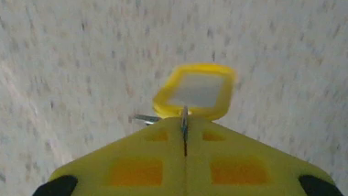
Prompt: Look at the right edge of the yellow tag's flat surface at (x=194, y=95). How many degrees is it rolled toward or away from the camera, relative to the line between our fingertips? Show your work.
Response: Normal (right, down, forward): (-0.01, -0.85, -0.52)
Line between the fingertips: (1.00, -0.01, -0.03)
Result: 1° away.

